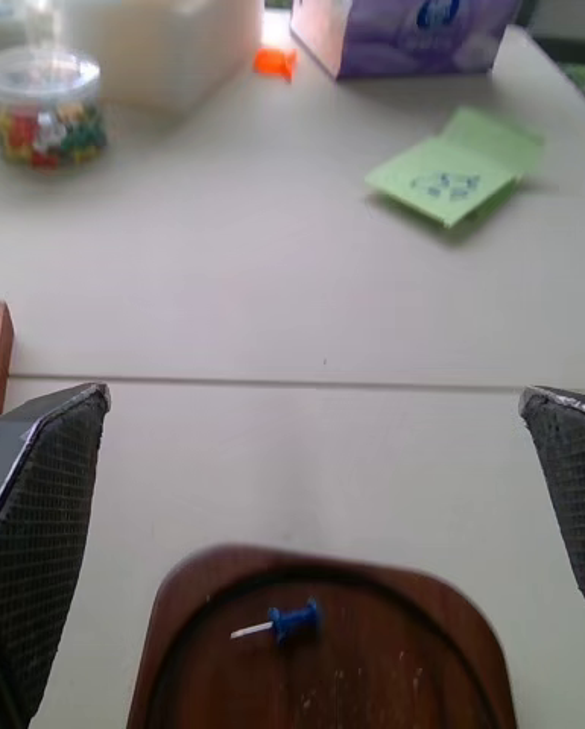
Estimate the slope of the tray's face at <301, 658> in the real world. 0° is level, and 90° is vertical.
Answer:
5°
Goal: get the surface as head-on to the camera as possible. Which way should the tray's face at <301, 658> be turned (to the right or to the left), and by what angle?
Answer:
turn it left by 8°
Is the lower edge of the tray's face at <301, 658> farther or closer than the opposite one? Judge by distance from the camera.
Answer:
closer
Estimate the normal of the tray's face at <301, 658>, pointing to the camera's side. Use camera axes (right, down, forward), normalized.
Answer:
[0.11, -0.67, -0.74]
